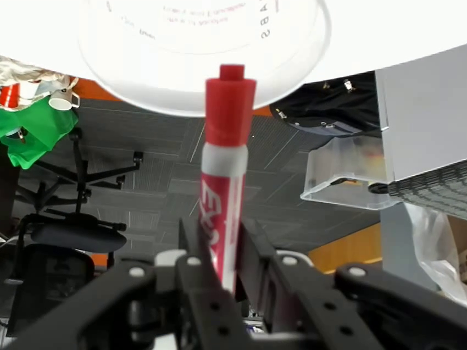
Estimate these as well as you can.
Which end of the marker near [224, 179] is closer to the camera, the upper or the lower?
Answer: The upper end.
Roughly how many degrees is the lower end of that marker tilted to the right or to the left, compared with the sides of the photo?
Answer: To the left by 4°.
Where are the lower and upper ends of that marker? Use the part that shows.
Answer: [217, 291] and [232, 64]
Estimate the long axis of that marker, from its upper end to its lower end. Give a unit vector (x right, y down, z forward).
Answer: (-0.06, 0.95, 0.31)
